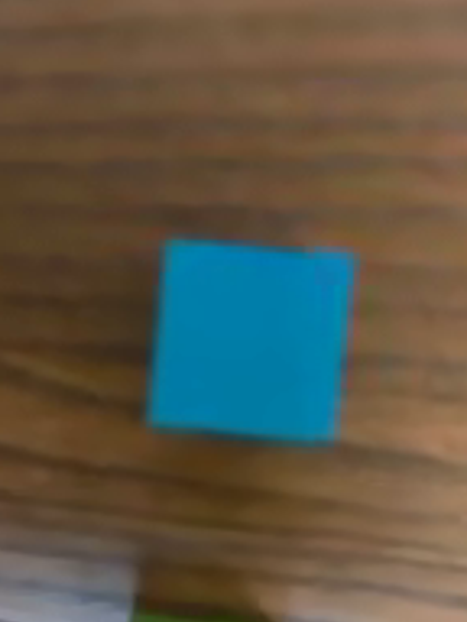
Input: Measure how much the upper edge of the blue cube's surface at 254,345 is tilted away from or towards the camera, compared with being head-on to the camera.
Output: 1 degree away
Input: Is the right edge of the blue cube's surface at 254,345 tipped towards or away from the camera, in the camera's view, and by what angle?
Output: 1 degree towards
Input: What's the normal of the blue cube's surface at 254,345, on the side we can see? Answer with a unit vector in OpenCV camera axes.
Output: [-0.03, -0.05, -1.00]
